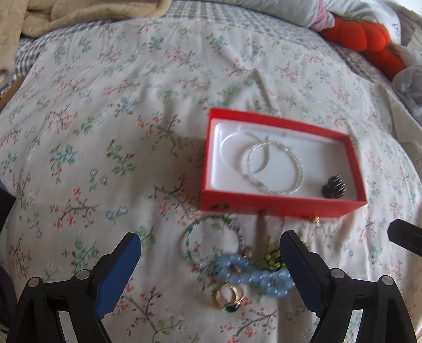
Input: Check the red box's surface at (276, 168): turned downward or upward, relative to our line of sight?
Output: Up.
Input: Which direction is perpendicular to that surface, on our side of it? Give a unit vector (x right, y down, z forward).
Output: [0.04, -0.43, -0.90]
